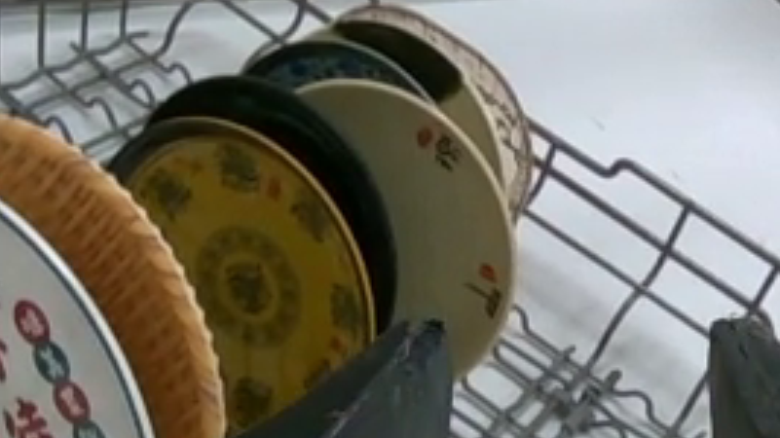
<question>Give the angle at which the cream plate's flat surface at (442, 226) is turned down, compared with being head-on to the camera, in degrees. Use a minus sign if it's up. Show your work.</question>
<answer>Normal (right, down, forward): (-0.51, 0.27, -0.82)
Result: 18</answer>
